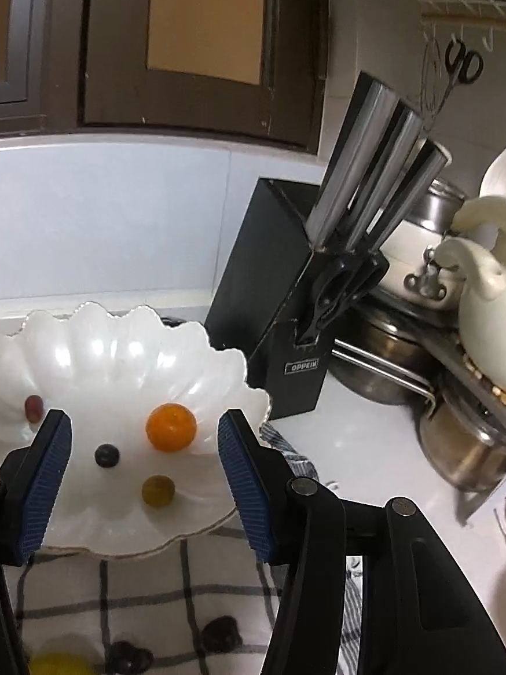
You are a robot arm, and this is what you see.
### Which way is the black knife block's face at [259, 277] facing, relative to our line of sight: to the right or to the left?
To the left.

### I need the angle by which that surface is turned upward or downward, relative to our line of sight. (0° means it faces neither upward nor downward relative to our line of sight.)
0 degrees.

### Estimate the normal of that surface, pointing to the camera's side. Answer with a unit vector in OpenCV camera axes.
[-0.88, 0.06, -0.48]

